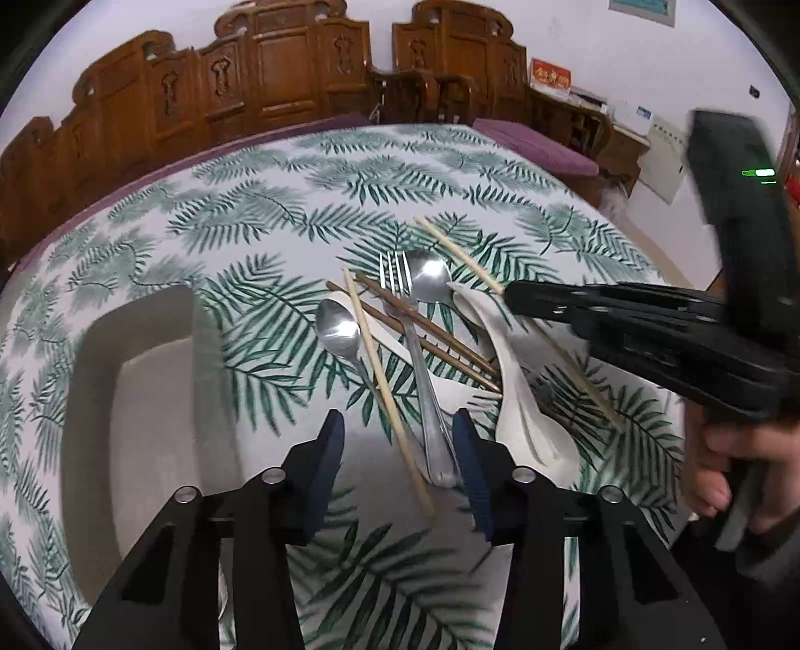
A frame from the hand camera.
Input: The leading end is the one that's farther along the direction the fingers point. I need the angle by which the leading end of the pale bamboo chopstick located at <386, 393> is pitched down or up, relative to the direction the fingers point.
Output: 41 deg up
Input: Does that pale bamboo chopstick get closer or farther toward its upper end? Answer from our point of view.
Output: Farther
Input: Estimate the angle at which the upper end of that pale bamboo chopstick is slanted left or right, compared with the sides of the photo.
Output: 19 deg left
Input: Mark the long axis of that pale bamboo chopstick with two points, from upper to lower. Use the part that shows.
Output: <344, 266> and <430, 518>
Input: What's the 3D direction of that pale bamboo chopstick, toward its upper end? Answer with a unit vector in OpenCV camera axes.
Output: [-0.32, -0.77, 0.56]
